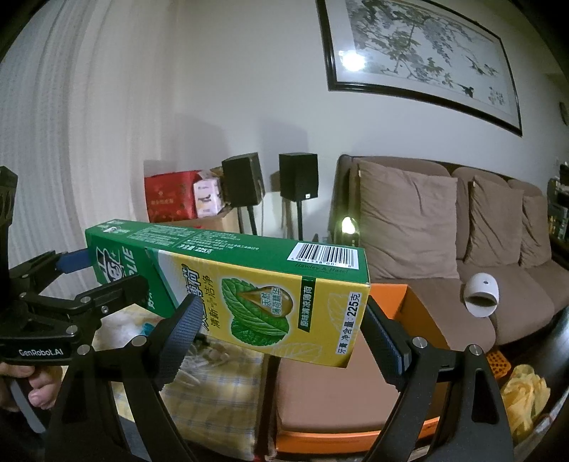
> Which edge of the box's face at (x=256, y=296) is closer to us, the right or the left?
Right.
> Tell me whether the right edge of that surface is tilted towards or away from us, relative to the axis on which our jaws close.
Towards.
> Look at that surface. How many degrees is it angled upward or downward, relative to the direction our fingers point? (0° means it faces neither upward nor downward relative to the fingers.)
4 deg down.
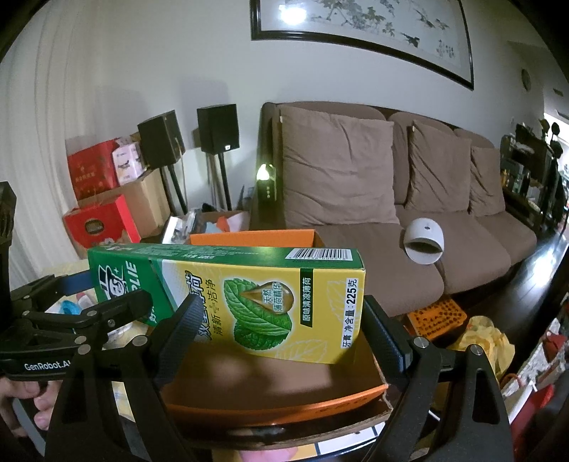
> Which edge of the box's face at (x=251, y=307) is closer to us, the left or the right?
Right.
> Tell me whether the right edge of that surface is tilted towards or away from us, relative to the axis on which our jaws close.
Towards.
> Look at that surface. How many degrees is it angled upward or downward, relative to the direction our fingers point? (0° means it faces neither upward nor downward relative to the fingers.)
4 deg up.
